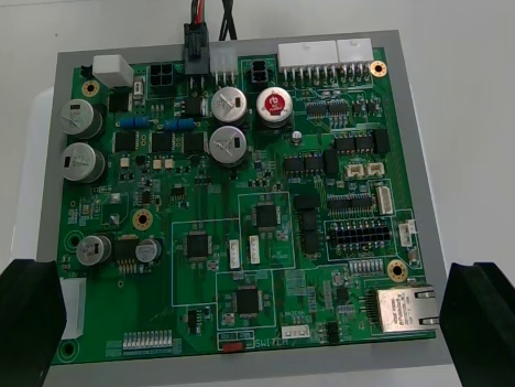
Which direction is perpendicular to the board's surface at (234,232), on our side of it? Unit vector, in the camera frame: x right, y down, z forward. x=-0.03, y=-0.07, z=-1.00
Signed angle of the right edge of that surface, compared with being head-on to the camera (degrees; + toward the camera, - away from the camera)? 4
